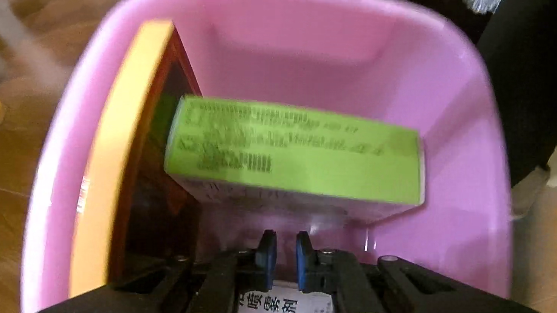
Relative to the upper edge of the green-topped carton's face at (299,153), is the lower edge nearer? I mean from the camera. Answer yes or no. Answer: yes
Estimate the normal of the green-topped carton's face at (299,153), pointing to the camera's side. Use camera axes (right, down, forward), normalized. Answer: (0.04, -0.32, -0.95)
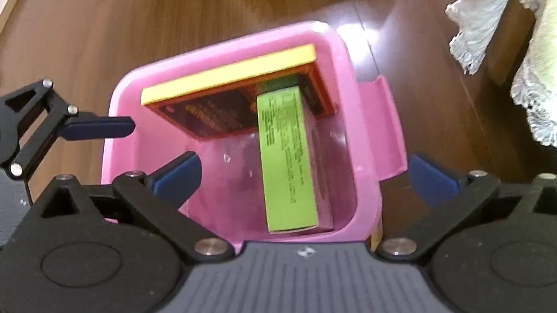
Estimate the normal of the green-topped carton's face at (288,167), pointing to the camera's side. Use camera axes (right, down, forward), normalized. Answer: (-0.34, -0.25, -0.91)
